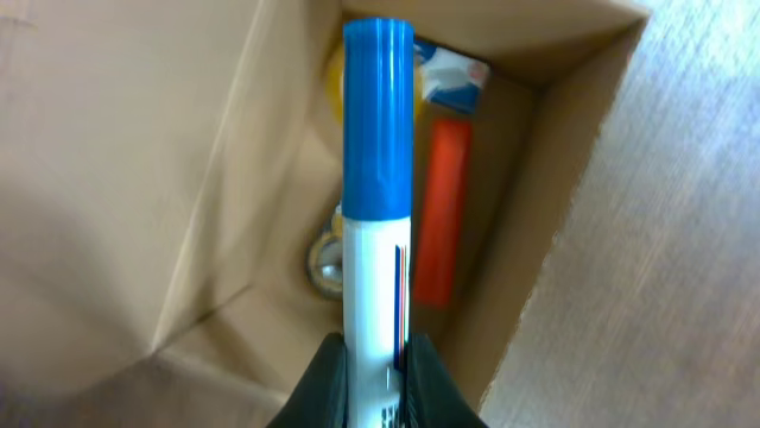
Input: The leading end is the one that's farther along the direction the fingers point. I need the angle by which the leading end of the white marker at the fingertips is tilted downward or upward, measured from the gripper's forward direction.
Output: Up by 69°
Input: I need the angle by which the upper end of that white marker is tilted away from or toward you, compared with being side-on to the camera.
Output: Toward by 8°
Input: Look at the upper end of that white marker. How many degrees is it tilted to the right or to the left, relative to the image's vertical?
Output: 0°
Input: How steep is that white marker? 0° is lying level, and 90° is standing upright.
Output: 1°
